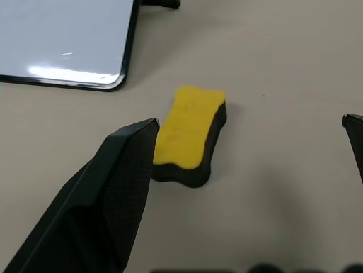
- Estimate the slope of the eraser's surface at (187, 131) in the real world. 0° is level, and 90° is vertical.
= 2 degrees
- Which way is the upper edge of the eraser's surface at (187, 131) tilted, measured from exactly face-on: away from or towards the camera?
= away
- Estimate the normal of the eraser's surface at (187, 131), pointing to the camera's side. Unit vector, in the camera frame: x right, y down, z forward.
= (-0.08, -0.65, -0.75)
